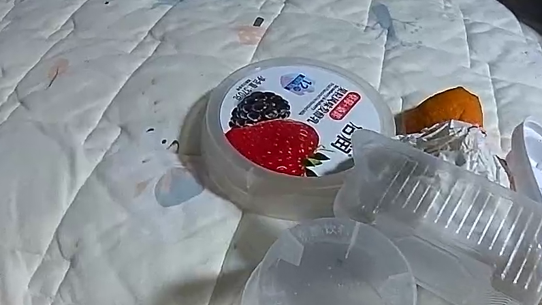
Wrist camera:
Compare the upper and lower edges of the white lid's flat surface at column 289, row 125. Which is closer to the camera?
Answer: The lower edge.
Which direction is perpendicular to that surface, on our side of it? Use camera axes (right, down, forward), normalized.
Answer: (0.05, -0.66, -0.75)
